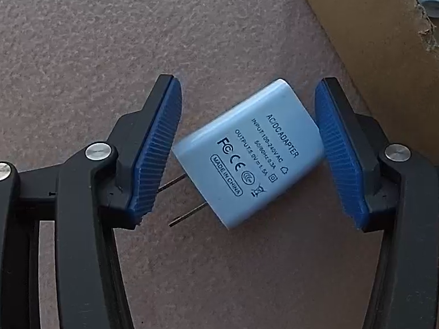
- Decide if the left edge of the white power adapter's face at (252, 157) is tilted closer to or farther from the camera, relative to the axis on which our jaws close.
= closer
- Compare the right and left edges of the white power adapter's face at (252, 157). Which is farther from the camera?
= right
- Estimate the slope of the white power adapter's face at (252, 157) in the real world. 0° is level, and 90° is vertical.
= 4°
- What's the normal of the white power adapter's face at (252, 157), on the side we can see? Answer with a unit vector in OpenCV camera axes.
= [0.11, 0.08, -0.99]
